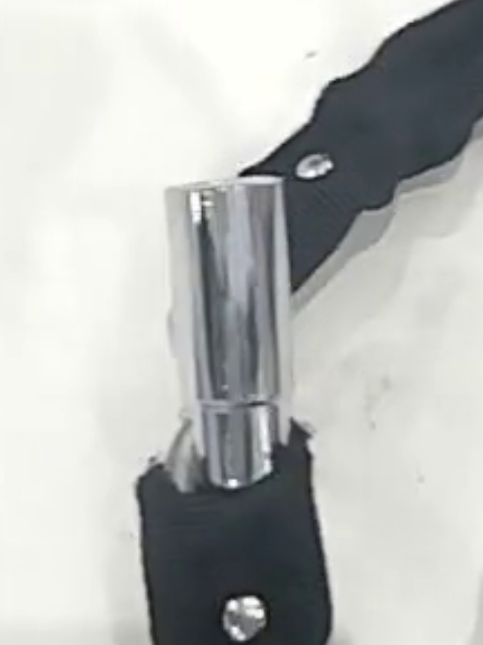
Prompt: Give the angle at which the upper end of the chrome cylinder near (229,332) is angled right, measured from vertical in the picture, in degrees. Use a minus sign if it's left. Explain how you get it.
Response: Ends: upper (225,178); lower (234,487)
Result: -2

